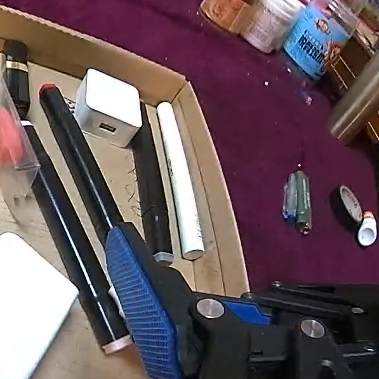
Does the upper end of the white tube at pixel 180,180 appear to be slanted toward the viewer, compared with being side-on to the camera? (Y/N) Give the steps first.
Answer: Ends: upper 162,102; lower 194,260
Axis, lower to upper (right, down, forward): [-0.18, -0.80, 0.58]
Result: N
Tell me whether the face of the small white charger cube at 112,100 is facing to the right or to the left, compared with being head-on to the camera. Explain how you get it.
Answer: Normal (right, down, forward): [0.61, -0.52, -0.59]
Result: right
